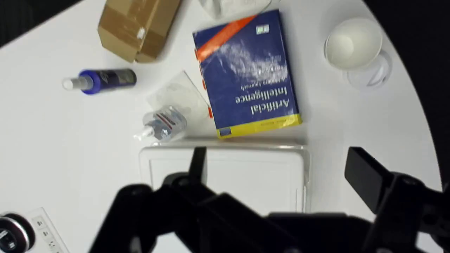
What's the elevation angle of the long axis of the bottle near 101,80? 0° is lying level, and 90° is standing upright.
81°
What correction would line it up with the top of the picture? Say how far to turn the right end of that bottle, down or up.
turn it 7° down
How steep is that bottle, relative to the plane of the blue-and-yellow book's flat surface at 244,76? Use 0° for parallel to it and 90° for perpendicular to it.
80°
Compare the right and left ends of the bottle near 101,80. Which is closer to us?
left
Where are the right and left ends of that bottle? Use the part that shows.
136,76 and 62,85
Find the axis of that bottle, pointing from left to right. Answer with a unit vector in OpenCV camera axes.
(0.33, -0.25, 0.91)
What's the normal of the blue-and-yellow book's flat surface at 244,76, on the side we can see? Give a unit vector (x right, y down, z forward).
(-0.20, 0.15, -0.97)
